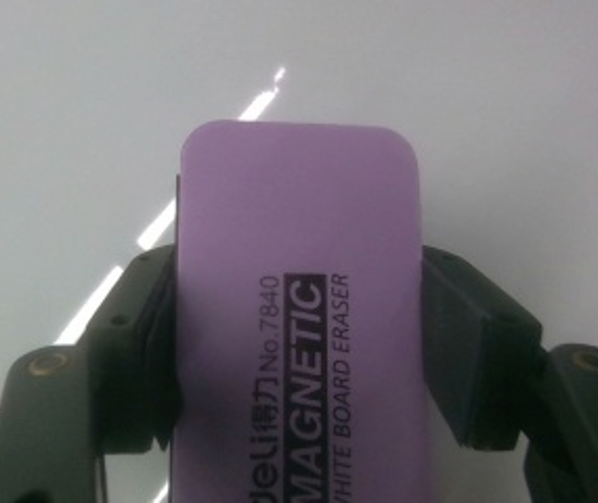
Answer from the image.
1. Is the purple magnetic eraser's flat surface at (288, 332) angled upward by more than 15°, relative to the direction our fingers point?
Yes.
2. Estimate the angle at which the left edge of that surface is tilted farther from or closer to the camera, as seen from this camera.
Closer by 7°.
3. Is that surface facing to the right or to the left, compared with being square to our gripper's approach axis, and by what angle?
Right by 2°.
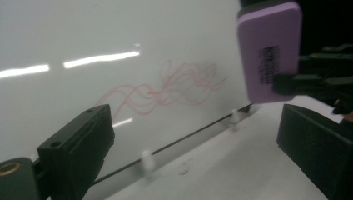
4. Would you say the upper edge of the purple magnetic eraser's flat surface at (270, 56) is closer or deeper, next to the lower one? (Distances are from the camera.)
Closer.
